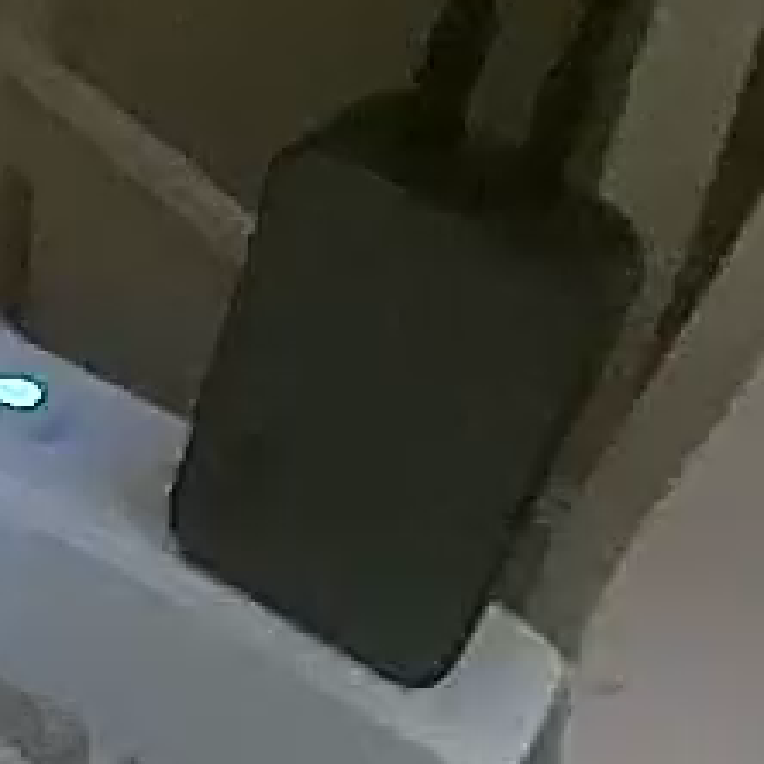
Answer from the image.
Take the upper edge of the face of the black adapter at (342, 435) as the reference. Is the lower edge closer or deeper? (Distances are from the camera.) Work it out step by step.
Normal (right, down, forward): x=-0.28, y=0.35, z=-0.89
Result: deeper
